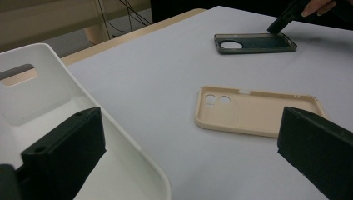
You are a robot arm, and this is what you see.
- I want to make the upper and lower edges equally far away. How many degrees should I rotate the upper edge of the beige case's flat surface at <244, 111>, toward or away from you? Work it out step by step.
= Normal (right, down, forward): [-0.04, -0.74, -0.67]
Result: Turn it toward me by 46°.
